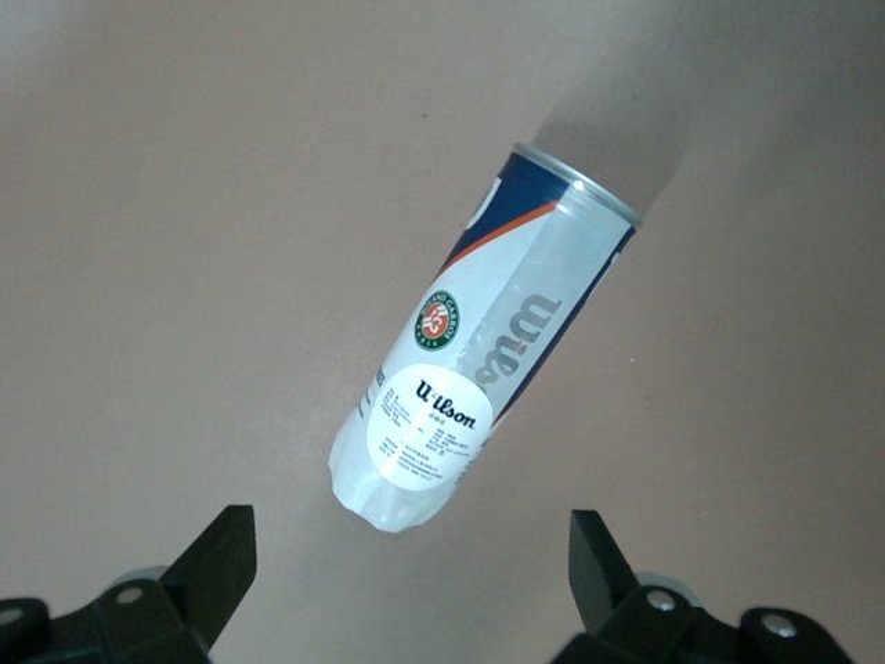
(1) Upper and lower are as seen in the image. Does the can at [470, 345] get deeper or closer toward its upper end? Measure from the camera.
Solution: closer
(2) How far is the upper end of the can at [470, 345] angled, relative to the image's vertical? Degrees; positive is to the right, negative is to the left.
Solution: 32
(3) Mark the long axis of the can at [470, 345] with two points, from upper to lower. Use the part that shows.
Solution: [578, 172] and [362, 518]
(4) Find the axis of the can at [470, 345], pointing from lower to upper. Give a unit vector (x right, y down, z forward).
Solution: [0.50, -0.83, -0.25]
